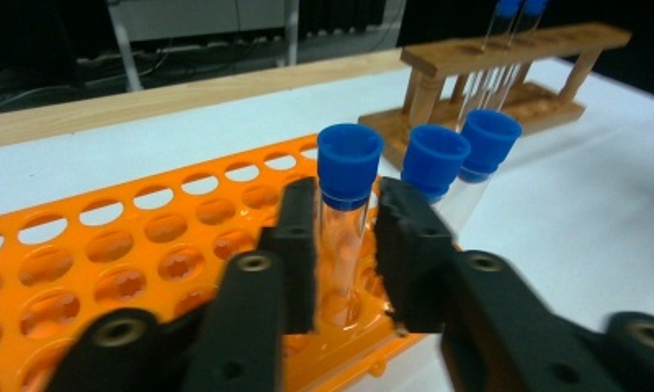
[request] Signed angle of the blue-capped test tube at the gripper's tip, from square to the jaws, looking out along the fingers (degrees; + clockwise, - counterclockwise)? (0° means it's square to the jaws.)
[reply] 2
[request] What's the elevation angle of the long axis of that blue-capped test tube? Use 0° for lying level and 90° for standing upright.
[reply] 81°.
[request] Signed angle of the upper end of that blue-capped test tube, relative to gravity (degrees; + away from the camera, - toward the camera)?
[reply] 8
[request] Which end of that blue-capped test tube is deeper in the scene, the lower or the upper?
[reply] The lower end.
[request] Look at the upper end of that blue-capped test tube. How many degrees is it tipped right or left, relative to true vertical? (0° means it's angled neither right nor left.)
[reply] Left by 4°.
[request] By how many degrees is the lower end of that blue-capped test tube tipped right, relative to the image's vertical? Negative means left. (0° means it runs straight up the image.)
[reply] -6
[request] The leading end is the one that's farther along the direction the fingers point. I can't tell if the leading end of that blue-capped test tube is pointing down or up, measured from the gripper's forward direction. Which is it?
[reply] Down.
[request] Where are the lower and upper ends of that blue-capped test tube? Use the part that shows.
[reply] 333,325 and 352,124
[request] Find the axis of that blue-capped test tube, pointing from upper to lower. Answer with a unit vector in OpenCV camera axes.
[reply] x=-0.05, y=0.84, z=0.54
